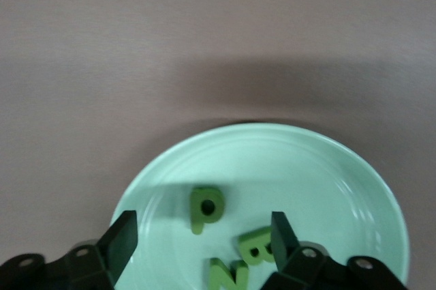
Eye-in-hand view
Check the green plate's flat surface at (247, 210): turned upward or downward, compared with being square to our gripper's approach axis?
down

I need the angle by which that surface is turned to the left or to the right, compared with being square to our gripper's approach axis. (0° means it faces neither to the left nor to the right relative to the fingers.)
1 degree left

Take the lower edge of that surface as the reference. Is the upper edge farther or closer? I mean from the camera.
closer

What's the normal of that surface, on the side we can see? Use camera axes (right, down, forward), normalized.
x=-0.02, y=0.29, z=-0.96

